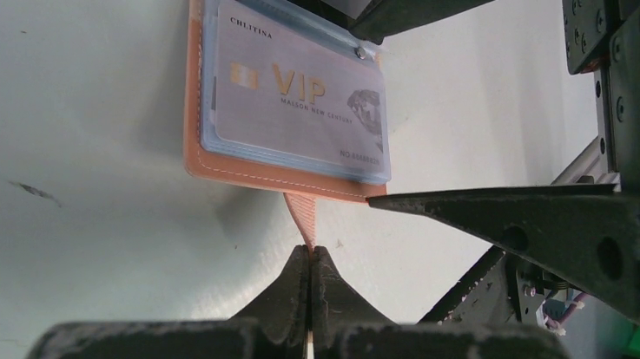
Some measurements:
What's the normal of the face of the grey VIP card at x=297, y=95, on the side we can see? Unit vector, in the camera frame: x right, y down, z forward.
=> (0.62, -0.21, -0.76)
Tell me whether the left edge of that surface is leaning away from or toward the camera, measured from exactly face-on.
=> Toward.
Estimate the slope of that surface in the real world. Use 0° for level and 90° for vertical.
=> 14°.
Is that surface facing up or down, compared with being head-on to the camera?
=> Up.
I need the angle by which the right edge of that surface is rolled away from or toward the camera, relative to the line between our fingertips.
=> Away by 38°.
